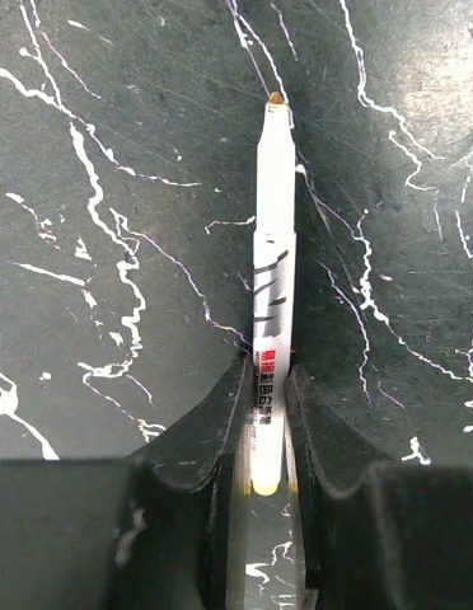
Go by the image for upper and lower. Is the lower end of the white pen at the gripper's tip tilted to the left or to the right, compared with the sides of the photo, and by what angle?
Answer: 1° left
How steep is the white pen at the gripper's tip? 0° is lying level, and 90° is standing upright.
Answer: 5°
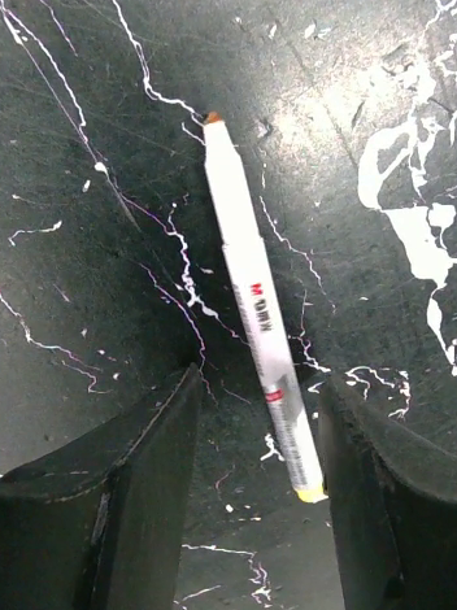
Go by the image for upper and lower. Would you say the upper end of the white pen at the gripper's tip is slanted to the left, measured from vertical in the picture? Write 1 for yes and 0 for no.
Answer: 1
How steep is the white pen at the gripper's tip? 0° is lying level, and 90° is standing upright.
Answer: 2°
